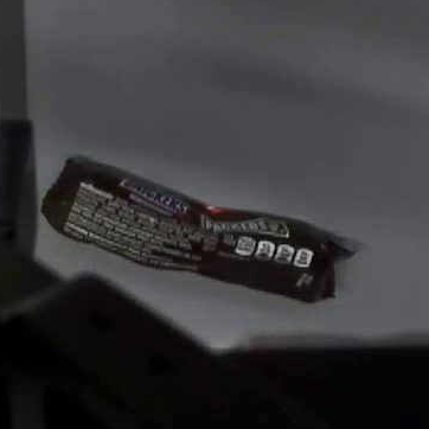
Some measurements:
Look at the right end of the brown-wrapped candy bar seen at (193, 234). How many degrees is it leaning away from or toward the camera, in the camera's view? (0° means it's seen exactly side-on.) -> 15 deg away
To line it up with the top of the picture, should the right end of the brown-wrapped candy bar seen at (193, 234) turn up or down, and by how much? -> Turn it 17 deg up
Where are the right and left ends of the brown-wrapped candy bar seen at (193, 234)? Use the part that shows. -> (349, 281) and (45, 190)
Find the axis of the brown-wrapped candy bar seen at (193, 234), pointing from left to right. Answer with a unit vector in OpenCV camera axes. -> x=0.93, y=0.27, z=0.27
